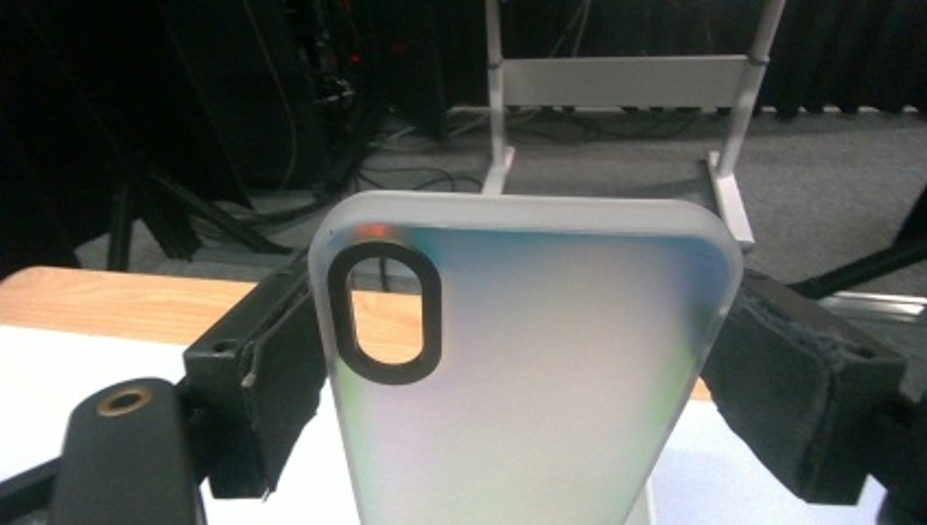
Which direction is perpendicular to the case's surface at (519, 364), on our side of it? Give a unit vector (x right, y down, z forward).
(-0.01, 0.52, -0.85)

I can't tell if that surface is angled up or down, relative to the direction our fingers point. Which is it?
down

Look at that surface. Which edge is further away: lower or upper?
lower

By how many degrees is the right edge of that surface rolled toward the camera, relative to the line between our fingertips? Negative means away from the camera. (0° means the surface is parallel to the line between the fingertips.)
1

